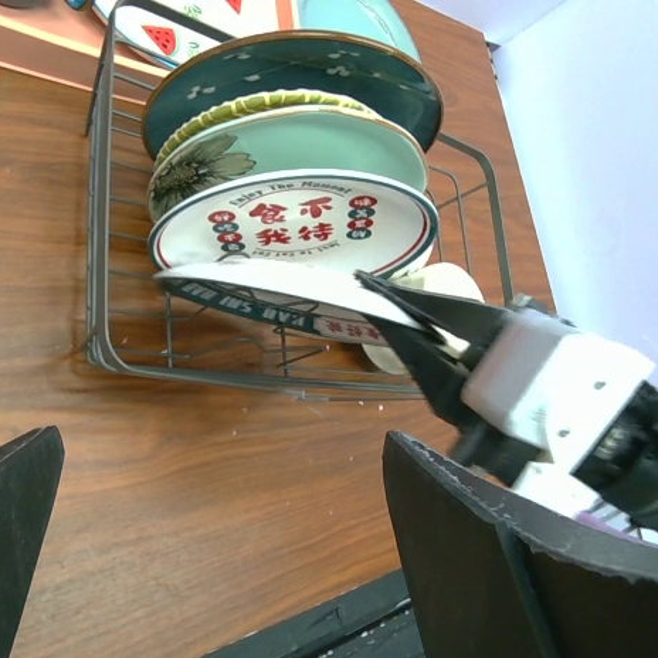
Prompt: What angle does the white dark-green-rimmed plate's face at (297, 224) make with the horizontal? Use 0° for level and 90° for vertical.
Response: 88 degrees.

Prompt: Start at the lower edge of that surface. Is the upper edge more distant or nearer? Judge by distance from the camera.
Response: Nearer.

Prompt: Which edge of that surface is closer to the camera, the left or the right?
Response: Left.

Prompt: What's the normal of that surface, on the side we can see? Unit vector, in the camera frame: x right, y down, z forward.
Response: (0.09, 0.96, -0.27)

